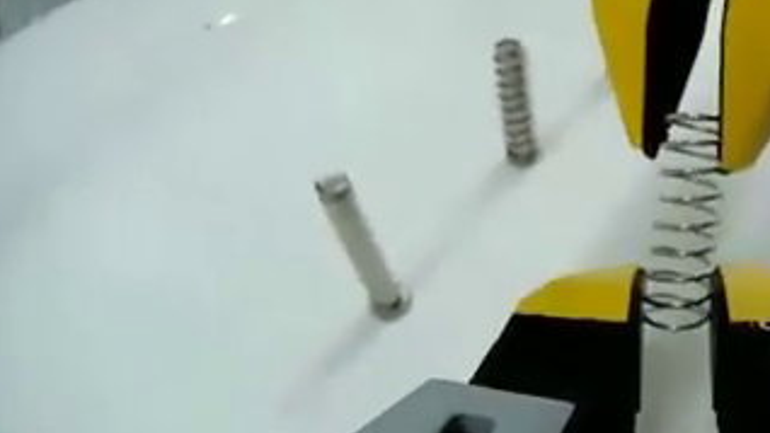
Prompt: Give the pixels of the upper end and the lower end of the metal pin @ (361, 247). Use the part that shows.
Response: (329, 175) and (398, 316)

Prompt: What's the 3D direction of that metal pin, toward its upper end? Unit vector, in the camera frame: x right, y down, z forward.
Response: x=-0.27, y=-0.70, z=-0.66

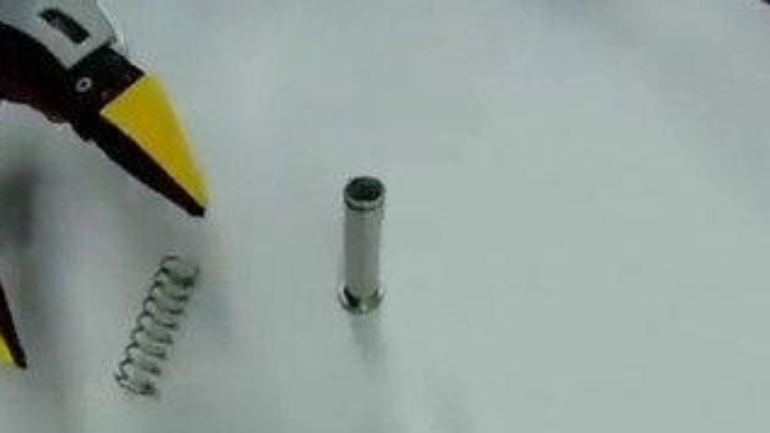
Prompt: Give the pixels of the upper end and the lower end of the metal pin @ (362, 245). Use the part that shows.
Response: (365, 177) and (360, 313)

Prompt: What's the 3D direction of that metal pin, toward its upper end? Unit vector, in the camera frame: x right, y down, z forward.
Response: x=0.06, y=-0.63, z=-0.77

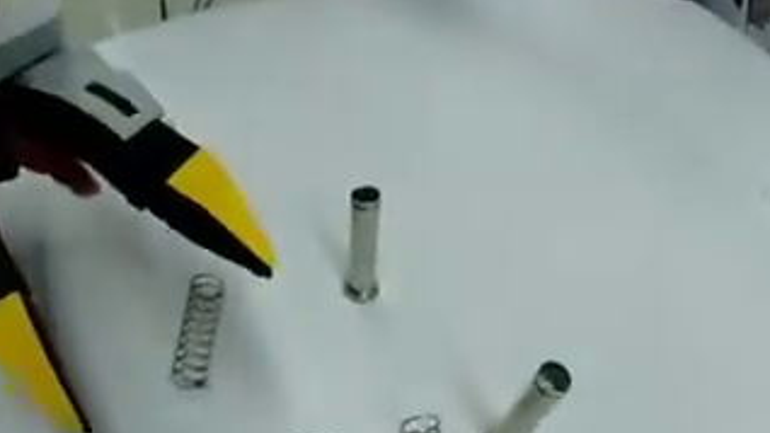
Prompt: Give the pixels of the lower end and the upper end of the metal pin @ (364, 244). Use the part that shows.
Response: (360, 301) and (367, 187)

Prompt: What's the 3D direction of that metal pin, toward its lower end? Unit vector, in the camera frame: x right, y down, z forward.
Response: x=-0.07, y=0.71, z=0.70

